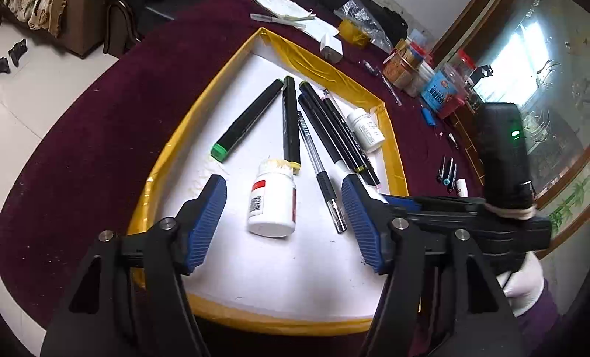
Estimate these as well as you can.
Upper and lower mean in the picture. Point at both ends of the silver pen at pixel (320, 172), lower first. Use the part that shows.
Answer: (343, 232) and (296, 111)
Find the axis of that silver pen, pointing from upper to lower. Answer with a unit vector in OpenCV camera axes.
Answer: (0.28, 0.88, -0.38)
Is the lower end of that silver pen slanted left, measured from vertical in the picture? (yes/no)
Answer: No
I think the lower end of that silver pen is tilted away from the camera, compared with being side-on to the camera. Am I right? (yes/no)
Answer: No
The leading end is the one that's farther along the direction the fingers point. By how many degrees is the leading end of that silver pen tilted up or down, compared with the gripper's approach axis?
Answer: Up by 36°
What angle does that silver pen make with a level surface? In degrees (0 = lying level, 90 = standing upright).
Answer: 2°
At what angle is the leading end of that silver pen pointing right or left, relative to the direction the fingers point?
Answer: Left by 18°
